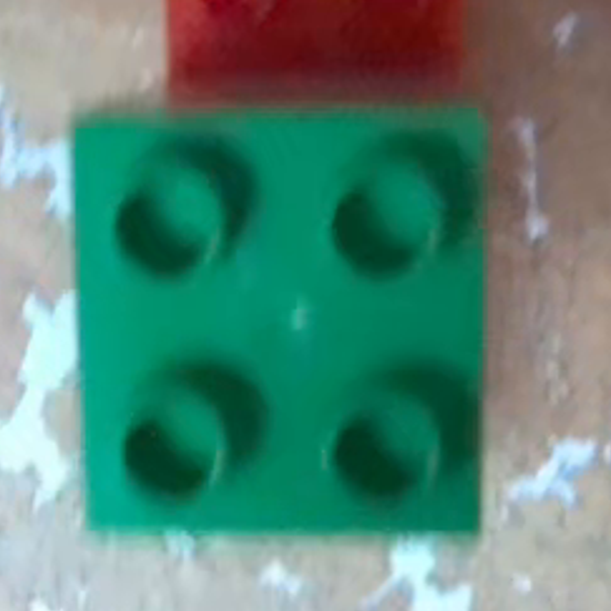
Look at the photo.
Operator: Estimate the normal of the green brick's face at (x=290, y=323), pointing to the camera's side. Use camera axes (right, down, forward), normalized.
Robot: (-0.04, 0.21, -0.98)
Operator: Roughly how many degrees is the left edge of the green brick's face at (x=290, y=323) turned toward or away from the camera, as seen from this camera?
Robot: 3 degrees away
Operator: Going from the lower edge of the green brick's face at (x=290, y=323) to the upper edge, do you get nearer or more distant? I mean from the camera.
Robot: nearer
